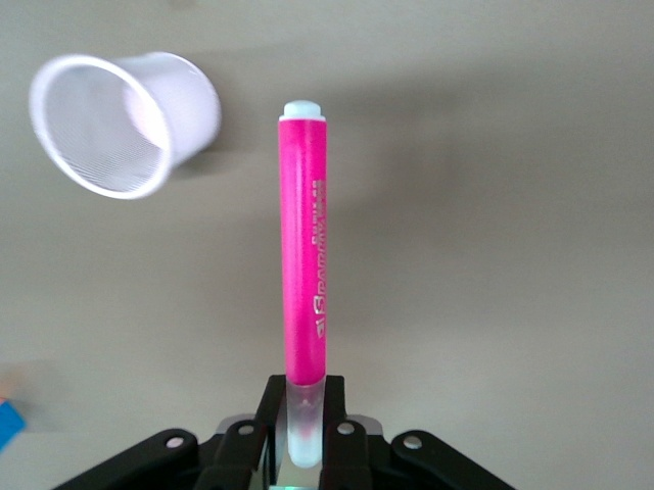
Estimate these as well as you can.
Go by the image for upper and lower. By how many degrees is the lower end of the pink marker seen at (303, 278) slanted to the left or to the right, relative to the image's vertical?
1° to the right.
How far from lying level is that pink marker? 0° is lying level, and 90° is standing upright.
16°.
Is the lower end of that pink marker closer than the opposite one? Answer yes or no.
No.
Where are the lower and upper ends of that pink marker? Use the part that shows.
(306, 467) and (302, 101)
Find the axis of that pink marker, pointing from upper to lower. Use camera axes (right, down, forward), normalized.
(0.00, 0.97, 0.23)
